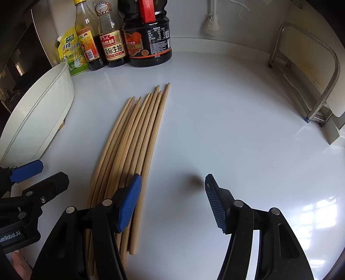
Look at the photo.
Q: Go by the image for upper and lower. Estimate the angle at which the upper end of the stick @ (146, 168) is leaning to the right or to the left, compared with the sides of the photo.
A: To the right by 12°
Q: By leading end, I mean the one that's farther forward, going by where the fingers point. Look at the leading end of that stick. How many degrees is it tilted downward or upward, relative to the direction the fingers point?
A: Upward by 47°
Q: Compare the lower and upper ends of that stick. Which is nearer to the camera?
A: The lower end
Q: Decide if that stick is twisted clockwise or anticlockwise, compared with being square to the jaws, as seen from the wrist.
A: Clockwise
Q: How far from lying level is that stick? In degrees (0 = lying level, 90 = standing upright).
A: 0°
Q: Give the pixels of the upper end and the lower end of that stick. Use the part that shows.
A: (168, 82) and (131, 254)
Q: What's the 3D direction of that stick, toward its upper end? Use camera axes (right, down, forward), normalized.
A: x=0.14, y=-0.85, z=0.51
